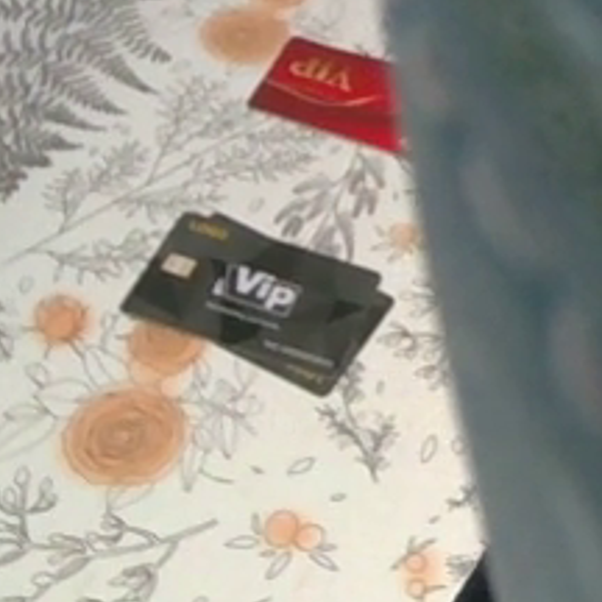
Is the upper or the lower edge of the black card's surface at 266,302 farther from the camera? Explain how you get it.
Normal (right, down, forward): [0.04, -0.59, -0.80]
Result: Upper
